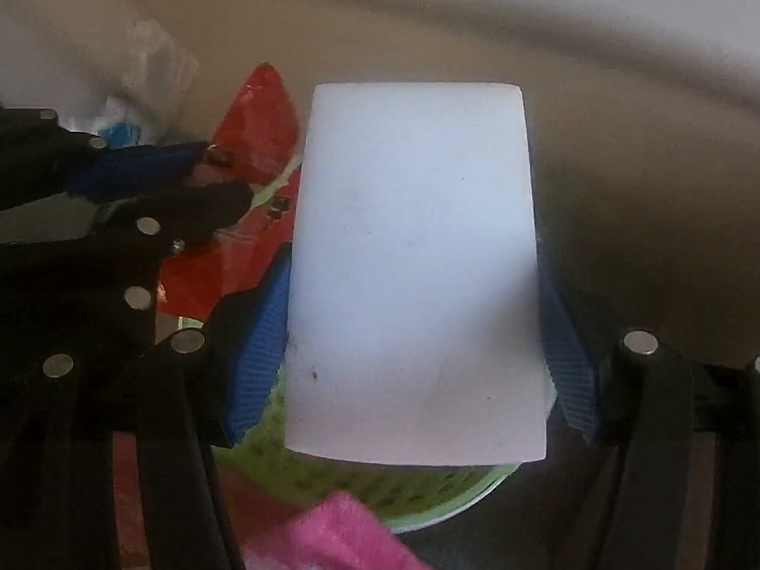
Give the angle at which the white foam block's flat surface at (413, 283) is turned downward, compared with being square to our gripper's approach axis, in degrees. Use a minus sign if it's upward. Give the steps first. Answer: Normal (right, down, forward): x=-0.13, y=-0.18, z=-0.97
Fingers: x=0.06, y=-0.54, z=0.84
Result: -44
